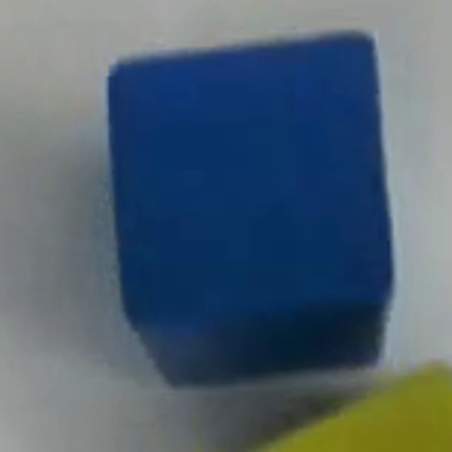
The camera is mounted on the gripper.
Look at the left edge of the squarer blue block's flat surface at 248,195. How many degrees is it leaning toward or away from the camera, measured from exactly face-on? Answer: 2° away
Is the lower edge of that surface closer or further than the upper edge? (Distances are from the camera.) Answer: closer
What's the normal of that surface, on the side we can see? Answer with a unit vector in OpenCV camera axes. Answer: [-0.05, -0.18, -0.98]
